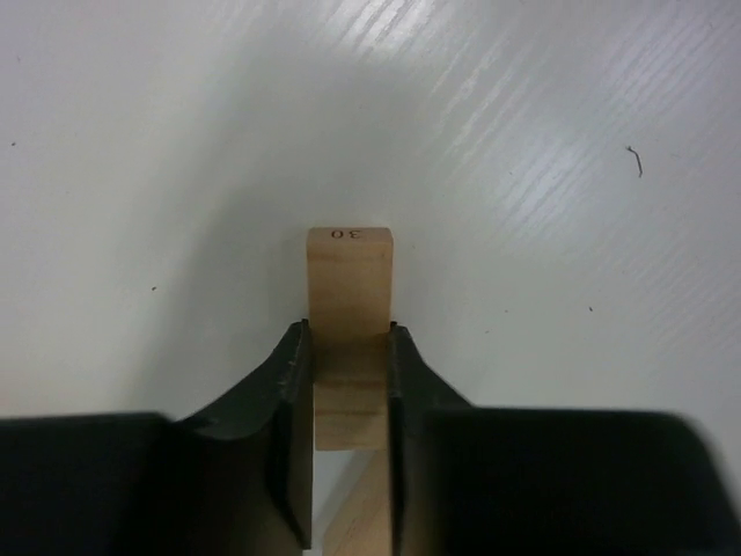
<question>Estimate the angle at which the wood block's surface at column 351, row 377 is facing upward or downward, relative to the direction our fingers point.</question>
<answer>Up by 31°</answer>
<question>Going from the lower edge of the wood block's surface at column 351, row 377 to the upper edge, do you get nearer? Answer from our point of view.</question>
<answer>Yes</answer>
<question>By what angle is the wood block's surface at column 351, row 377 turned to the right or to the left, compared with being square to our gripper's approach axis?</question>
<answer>Right by 2°</answer>
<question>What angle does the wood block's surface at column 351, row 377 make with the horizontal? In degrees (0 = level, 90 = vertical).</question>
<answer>4°</answer>
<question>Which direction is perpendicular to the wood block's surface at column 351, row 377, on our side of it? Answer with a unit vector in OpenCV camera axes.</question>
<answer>(0.03, 0.32, -0.95)</answer>
